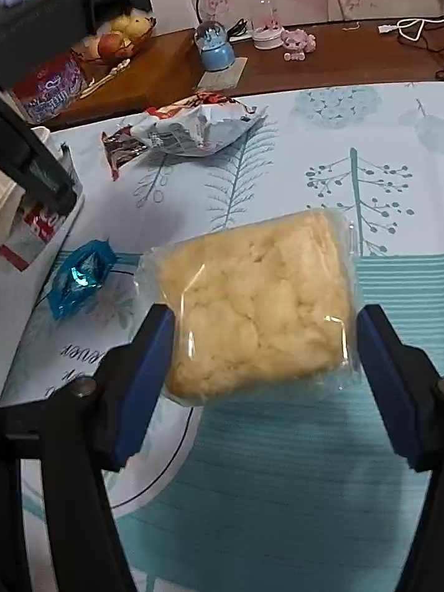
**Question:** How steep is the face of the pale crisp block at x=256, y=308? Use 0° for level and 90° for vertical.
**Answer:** 8 degrees

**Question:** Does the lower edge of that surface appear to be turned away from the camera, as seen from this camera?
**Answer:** nope

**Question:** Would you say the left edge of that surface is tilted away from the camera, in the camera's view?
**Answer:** yep

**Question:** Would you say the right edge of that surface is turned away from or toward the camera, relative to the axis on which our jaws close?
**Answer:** toward

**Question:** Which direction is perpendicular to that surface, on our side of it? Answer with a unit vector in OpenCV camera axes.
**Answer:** [-0.35, -0.32, -0.88]

